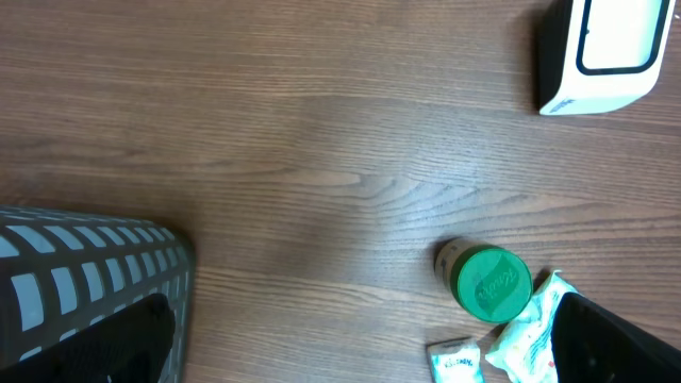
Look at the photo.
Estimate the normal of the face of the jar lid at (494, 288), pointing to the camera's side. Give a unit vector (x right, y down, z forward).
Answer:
[-0.05, -0.01, -1.00]
